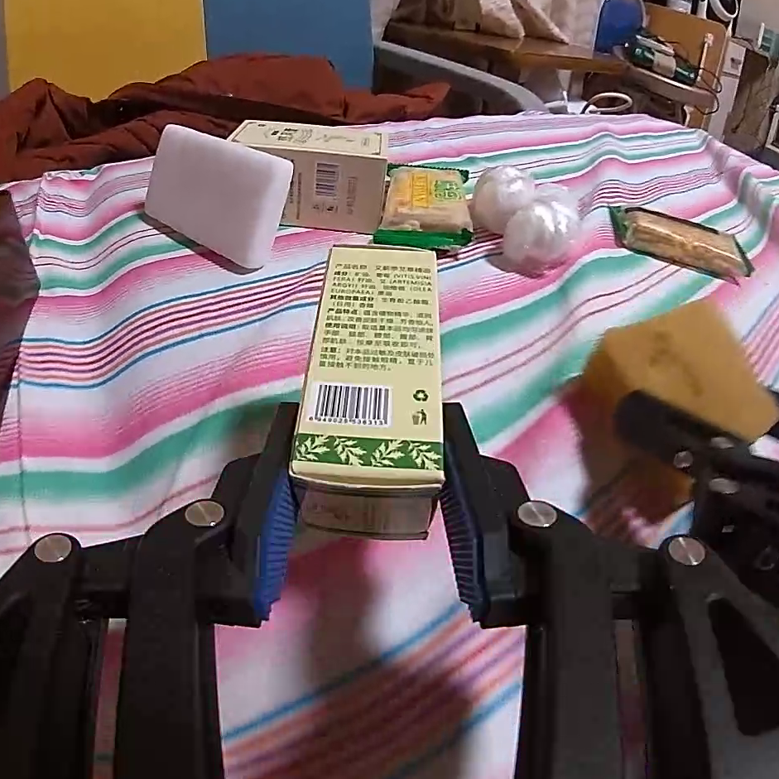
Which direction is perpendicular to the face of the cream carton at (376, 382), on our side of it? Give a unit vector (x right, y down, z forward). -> x=0.04, y=-0.56, z=-0.83
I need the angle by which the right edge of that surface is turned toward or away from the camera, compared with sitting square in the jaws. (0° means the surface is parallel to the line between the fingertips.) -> 0°
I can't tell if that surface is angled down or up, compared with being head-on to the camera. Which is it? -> up
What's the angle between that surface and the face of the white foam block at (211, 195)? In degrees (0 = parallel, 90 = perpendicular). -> 55°
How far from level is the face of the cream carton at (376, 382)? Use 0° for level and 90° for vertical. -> 11°
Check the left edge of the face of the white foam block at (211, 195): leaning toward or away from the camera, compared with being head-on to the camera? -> away
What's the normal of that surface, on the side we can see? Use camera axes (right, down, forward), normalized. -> x=-0.42, y=0.24, z=-0.87
